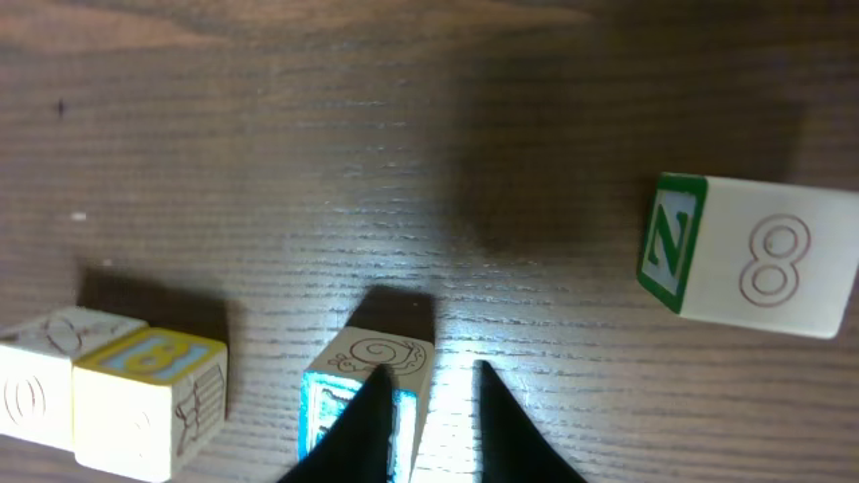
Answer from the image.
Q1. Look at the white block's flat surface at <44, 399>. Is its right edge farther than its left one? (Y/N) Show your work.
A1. Normal (right, down, forward): (-0.13, 0.14, -0.98)
Result: N

